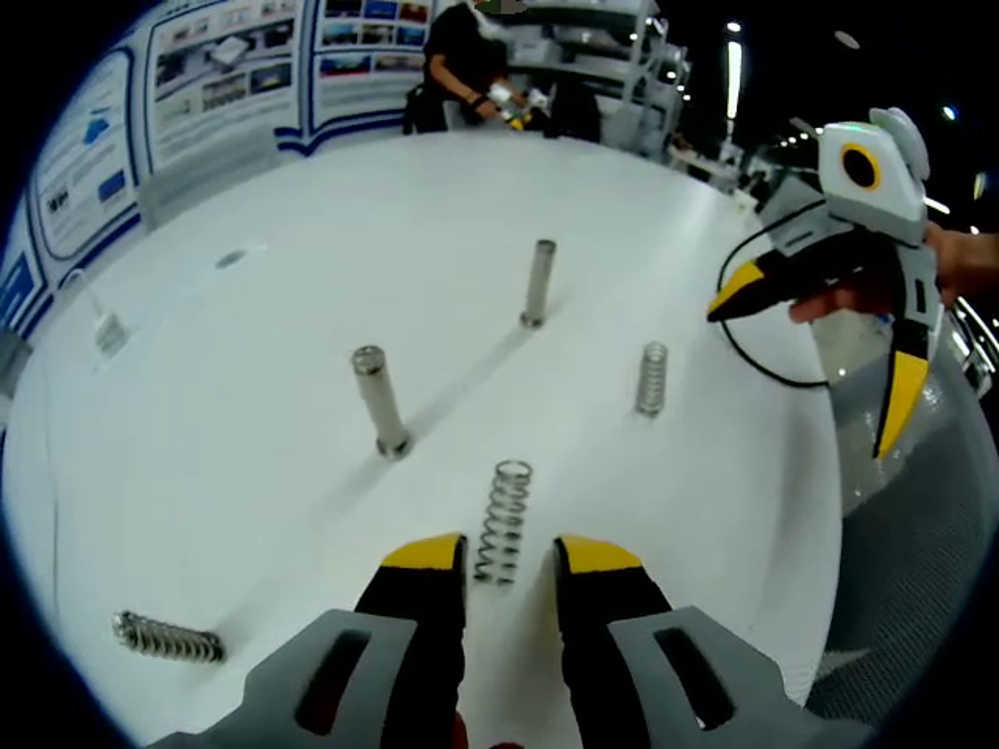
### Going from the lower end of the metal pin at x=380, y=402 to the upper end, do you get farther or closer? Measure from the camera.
Closer.

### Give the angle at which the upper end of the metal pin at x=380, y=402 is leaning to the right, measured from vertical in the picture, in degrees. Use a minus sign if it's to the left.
-18

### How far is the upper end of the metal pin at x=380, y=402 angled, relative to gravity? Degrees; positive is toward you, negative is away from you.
0

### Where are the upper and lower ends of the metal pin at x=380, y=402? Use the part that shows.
x=364, y=346 and x=399, y=458

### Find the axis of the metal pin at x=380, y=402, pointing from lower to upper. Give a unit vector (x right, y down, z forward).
(0.08, -0.67, -0.74)

